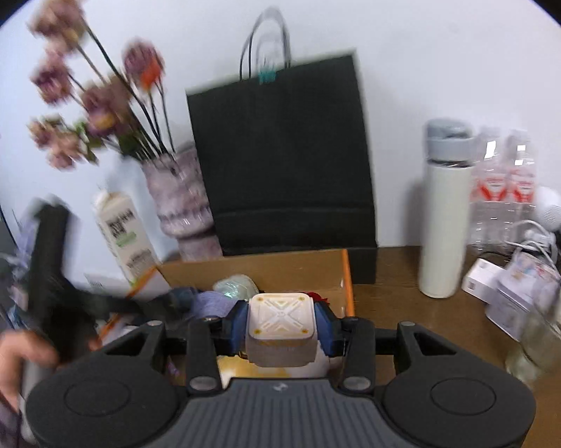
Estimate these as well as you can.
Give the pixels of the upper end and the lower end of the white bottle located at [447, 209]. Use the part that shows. [445, 119] and [437, 299]
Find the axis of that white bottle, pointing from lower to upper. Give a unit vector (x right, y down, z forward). [-0.23, -0.89, -0.40]
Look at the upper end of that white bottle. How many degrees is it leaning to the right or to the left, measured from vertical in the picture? 3 deg right.
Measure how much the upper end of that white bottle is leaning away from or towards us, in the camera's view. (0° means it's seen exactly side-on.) 27 deg towards.
